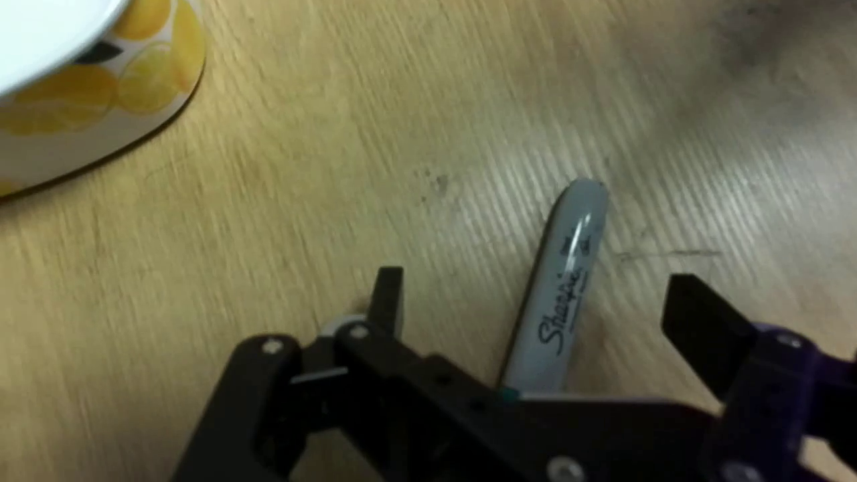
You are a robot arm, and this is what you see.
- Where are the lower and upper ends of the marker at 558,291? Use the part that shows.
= 526,406 and 589,179
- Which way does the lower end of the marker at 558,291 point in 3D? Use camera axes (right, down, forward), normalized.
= x=-0.32, y=0.92, z=-0.23
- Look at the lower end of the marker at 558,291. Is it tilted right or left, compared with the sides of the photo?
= left
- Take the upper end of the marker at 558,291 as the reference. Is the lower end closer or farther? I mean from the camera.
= closer
